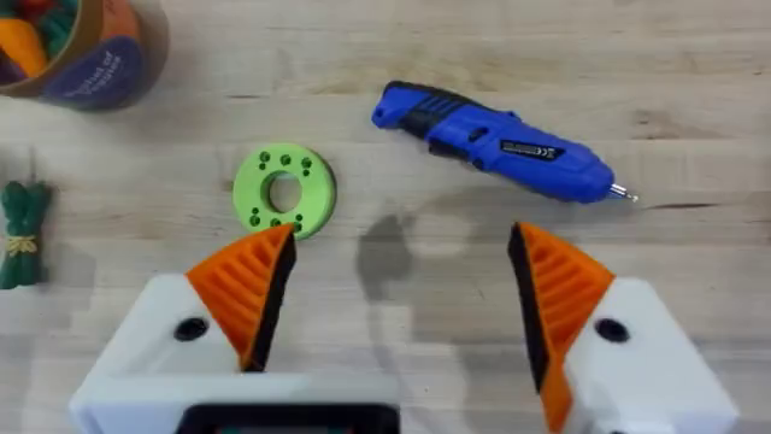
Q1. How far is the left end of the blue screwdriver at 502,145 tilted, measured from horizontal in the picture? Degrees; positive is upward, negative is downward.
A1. 23

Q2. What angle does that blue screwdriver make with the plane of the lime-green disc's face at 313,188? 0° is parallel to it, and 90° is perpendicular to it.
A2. 2 degrees

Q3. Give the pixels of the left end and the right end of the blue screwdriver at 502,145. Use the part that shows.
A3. 380,94 and 636,200

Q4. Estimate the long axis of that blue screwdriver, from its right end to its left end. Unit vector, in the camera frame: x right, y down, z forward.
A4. (-0.90, -0.41, 0.13)

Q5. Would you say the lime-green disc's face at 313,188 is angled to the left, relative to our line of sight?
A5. yes

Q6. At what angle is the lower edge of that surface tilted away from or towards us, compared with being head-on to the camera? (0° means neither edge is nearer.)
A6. 6 degrees towards

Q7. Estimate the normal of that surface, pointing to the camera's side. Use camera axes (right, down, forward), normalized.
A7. (-0.09, -0.03, -1.00)

